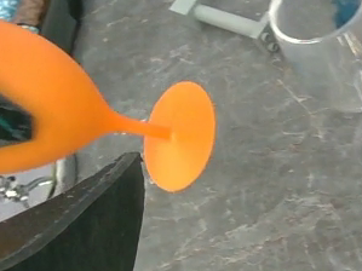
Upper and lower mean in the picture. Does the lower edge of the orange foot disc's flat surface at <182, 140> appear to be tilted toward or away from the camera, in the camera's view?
toward
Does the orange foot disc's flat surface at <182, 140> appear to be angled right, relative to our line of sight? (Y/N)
N
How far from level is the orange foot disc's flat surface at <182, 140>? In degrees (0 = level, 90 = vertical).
16 deg
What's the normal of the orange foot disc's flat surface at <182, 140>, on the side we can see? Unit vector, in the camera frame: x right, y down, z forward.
[-0.63, -0.16, -0.76]
